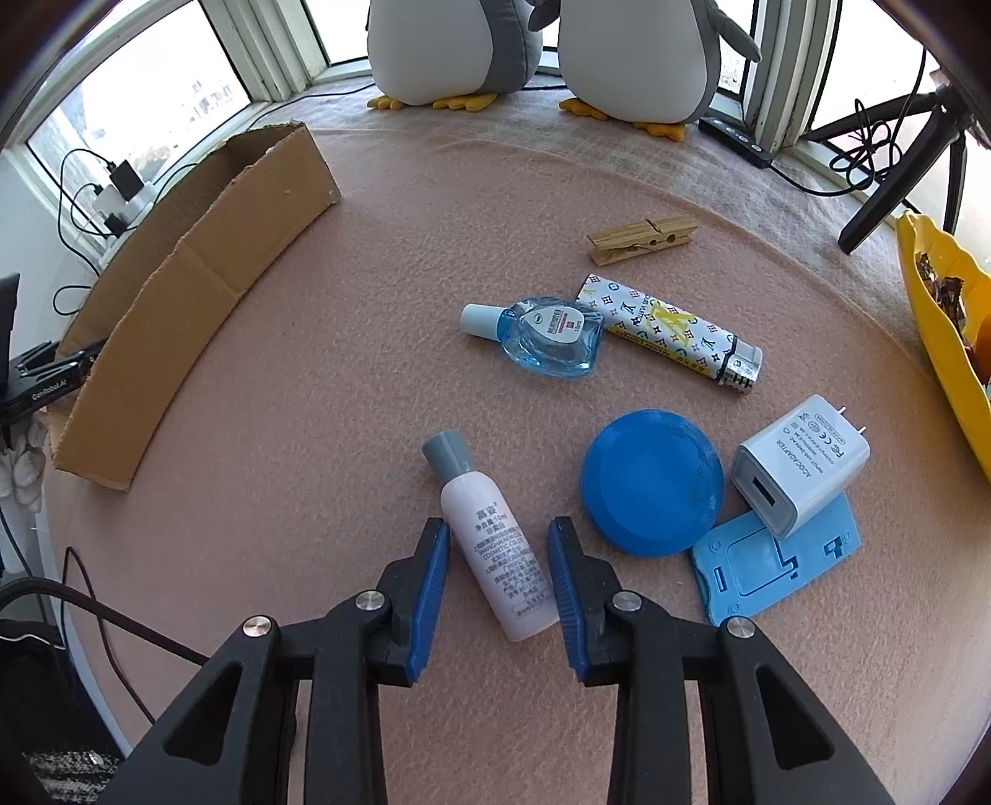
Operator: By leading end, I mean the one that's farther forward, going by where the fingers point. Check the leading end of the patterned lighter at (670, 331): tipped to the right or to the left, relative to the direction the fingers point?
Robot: To the left.
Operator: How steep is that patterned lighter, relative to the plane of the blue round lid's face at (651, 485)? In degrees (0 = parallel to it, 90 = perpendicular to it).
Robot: 1°.
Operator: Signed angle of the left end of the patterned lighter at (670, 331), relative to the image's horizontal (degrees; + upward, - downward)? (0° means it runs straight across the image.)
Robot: 26
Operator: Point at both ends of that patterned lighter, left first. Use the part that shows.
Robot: (580, 291) and (757, 378)
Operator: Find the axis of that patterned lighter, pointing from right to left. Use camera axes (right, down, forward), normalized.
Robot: x=-0.85, y=-0.42, z=0.30
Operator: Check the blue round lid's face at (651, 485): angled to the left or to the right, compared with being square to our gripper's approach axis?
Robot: To the left.
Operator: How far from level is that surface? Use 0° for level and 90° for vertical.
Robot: 1°.
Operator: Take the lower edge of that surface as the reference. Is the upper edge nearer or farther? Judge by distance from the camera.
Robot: Farther.
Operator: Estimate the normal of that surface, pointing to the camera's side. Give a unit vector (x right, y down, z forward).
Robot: x=-0.15, y=-0.40, z=-0.91
